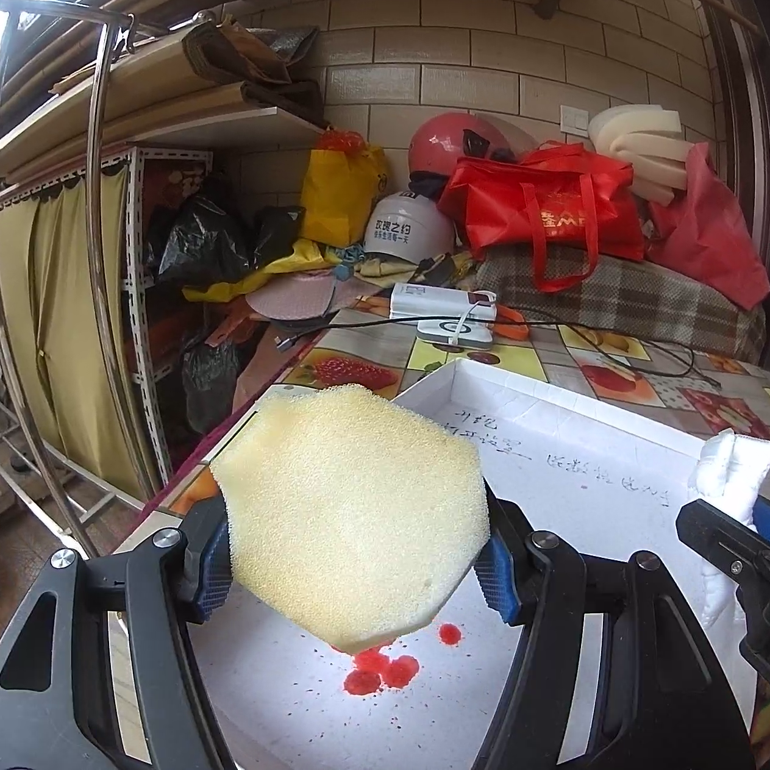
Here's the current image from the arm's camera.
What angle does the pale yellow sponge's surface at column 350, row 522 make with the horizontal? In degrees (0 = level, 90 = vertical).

24 degrees

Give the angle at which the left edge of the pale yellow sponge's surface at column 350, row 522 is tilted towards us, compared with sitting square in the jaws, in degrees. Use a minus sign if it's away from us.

1

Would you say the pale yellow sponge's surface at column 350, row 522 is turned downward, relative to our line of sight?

no

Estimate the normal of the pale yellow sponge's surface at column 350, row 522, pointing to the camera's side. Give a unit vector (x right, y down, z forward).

x=0.10, y=-0.61, z=-0.79

